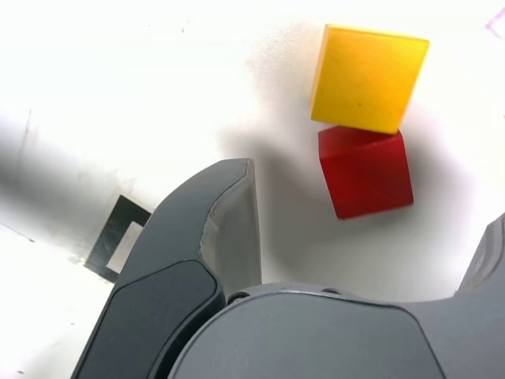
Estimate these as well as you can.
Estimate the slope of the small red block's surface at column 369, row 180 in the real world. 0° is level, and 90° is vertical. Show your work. Normal (right, down, forward): [-0.16, 0.51, -0.84]
Up: [-0.16, 0.51, -0.85]
Result: 0 degrees.
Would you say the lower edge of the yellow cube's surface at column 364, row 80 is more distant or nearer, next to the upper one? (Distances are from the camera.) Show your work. Normal (right, down, forward): [-0.20, 0.55, -0.81]
Result: More distant.
